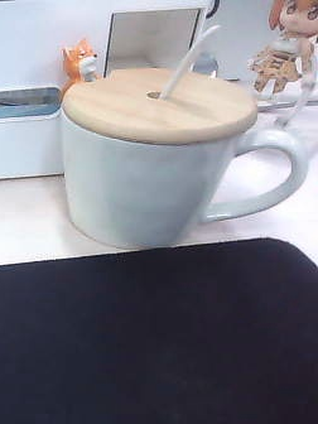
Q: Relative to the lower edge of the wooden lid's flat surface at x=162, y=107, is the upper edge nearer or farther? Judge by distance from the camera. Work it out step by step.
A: Normal (right, down, forward): (0.14, -0.84, -0.52)
Result: farther
